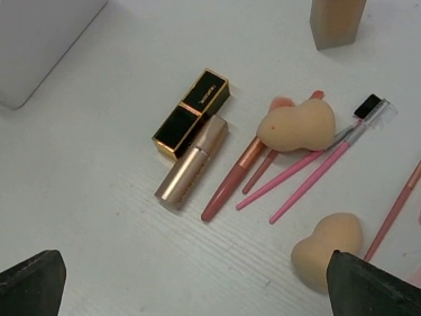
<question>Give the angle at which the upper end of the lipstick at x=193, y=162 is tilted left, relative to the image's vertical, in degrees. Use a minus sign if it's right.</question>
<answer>-37</answer>
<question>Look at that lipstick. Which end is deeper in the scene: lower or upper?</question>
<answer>the upper end</answer>
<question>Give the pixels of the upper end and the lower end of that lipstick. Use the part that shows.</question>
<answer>x=224, y=120 and x=163, y=203</answer>
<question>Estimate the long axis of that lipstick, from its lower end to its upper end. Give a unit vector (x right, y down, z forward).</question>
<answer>x=0.57, y=-0.78, z=0.25</answer>
